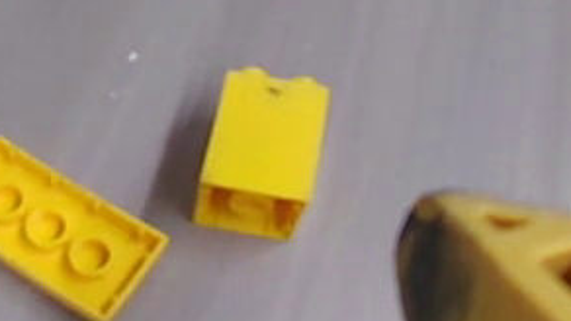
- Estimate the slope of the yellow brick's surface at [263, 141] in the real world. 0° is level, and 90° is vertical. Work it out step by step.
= Normal (right, down, forward): (0.14, -0.44, -0.89)
Up: (0.16, -0.44, -0.89)
Result: 1 degree
